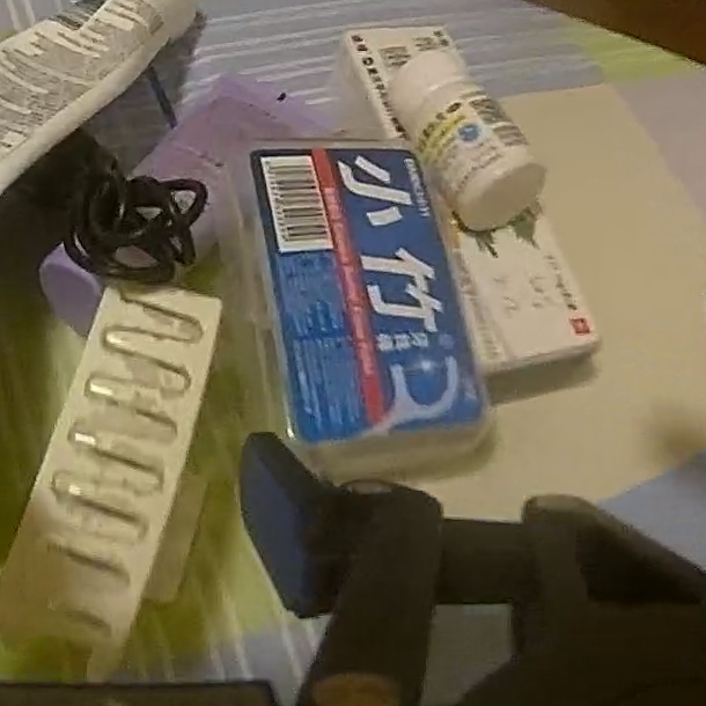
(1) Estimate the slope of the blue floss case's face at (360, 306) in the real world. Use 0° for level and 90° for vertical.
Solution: 10 deg
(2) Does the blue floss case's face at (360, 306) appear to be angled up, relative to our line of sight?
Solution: yes
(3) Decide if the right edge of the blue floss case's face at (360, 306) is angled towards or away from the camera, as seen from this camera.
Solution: away
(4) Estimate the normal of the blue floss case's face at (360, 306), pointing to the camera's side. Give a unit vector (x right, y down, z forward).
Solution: x=0.35, y=-0.34, z=-0.87
